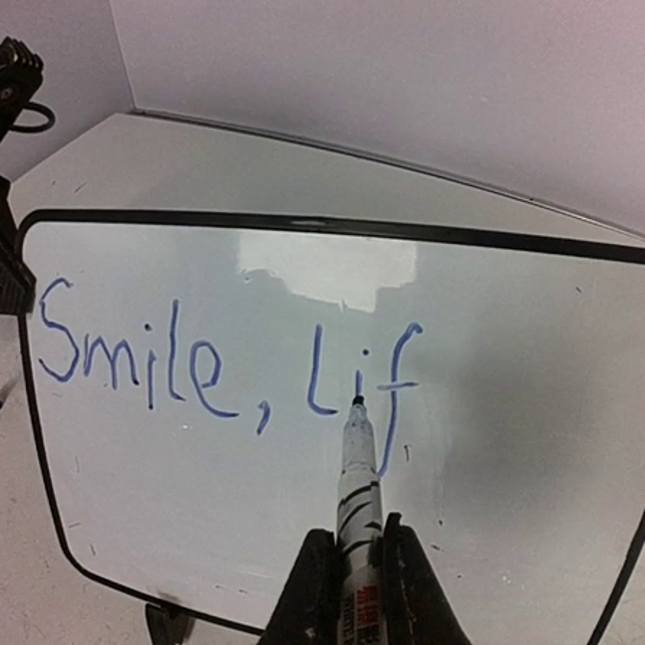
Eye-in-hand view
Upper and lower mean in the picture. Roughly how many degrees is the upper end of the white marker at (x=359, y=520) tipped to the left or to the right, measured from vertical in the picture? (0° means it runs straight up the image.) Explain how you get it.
Ends: upper (x=358, y=396); lower (x=360, y=644)
Result: Left by 1 deg
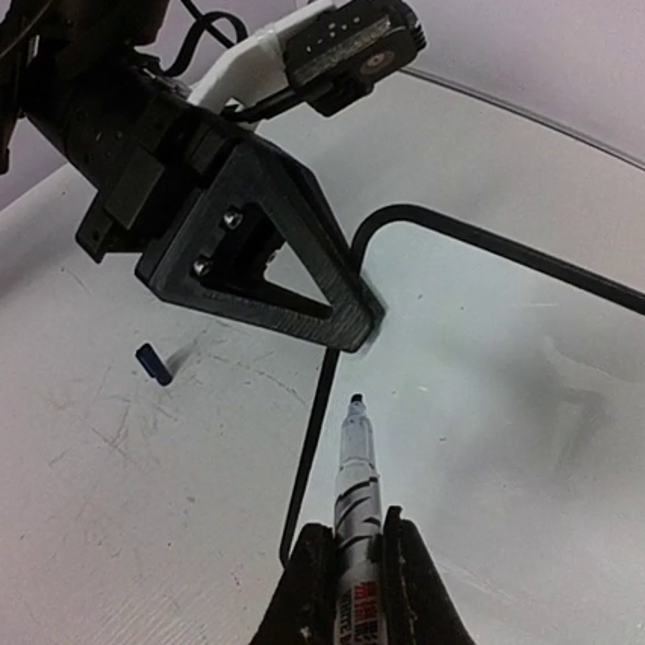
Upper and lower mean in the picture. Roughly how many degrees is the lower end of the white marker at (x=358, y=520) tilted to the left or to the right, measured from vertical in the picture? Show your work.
Ends: lower (x=360, y=644); upper (x=356, y=395)
Result: Right by 1 deg
